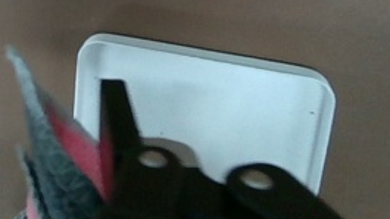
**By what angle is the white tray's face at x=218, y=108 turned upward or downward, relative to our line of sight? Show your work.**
Normal (right, down, forward): [-0.08, 0.56, -0.83]
Result: Downward by 34°.

